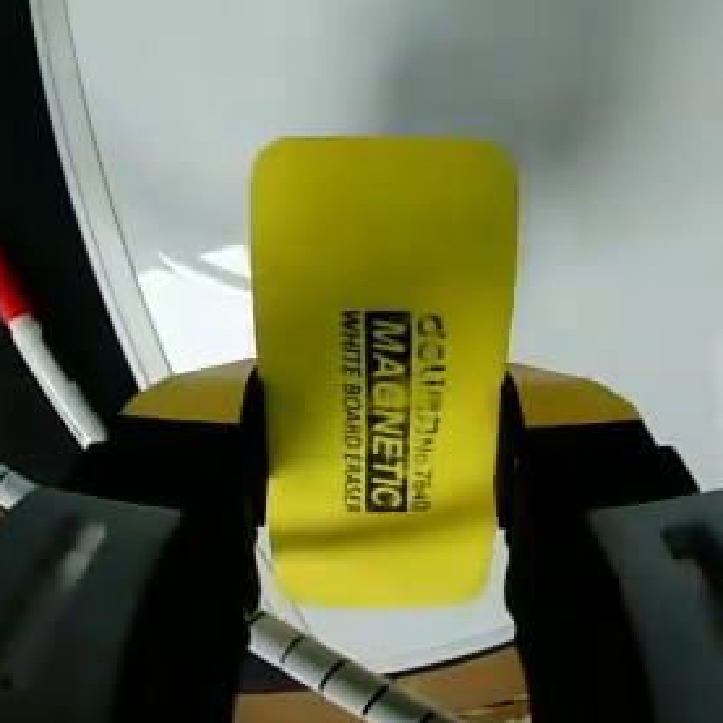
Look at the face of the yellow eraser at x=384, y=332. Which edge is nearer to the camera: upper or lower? upper
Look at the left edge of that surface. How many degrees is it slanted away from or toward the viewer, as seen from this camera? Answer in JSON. {"direction": "toward", "degrees": 5}
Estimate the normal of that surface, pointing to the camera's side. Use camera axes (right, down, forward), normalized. x=0.05, y=0.28, z=-0.96
